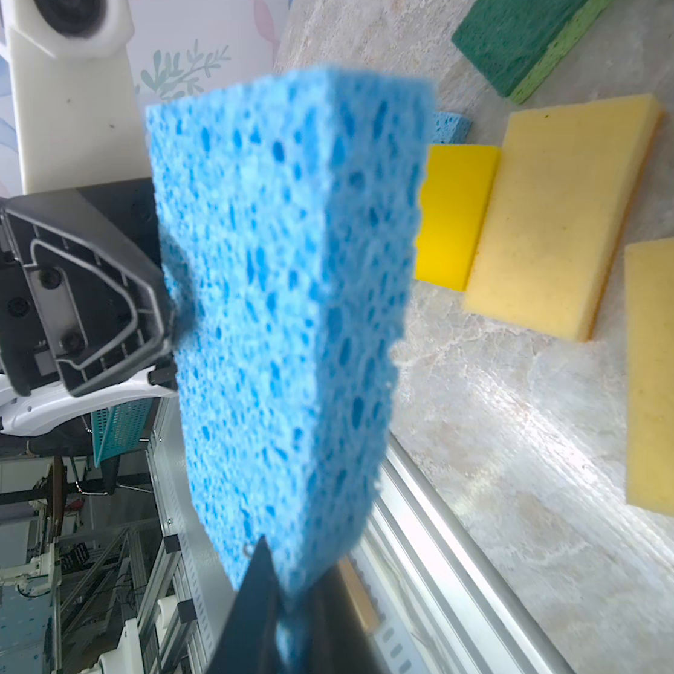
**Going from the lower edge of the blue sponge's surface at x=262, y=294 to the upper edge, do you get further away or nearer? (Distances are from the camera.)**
nearer

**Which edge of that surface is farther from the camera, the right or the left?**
the left edge

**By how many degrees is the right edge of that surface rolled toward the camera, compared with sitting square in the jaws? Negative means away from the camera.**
55

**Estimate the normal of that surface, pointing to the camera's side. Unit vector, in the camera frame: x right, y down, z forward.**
x=-0.76, y=0.21, z=-0.62

